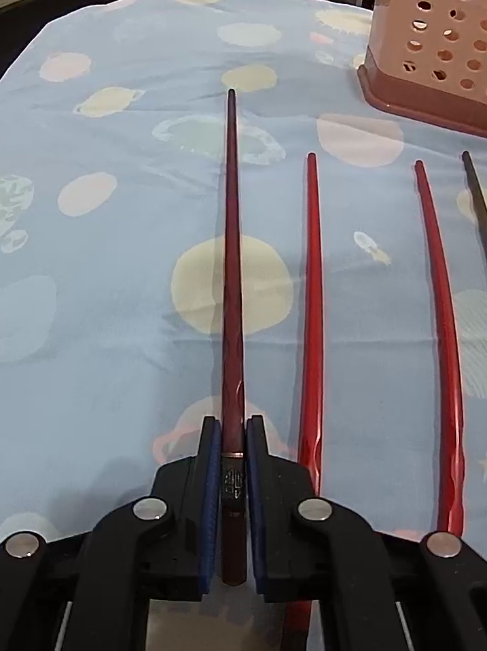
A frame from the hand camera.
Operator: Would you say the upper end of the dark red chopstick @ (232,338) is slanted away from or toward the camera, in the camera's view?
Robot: Away.
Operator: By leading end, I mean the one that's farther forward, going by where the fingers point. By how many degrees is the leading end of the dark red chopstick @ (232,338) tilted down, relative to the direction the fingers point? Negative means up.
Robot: -42
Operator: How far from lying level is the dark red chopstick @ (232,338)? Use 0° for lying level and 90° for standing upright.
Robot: 3°.
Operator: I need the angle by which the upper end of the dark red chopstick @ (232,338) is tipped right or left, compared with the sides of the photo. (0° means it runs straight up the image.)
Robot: 0°.
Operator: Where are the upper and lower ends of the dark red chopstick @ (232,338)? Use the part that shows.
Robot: (231,90) and (234,585)
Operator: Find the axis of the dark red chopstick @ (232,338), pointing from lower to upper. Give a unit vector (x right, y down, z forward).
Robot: [-0.02, -0.85, 0.52]
